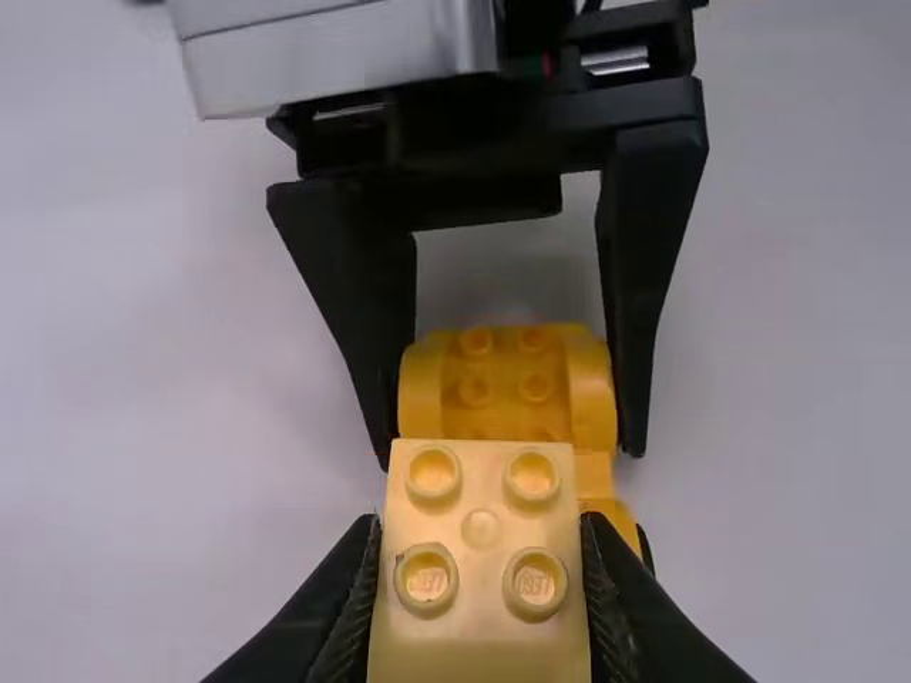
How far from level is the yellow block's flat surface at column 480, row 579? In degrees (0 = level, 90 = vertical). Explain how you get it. Normal (right, down, forward): [-0.09, -0.57, -0.82]
Up: [-0.15, -0.58, -0.80]
Result: 3°.
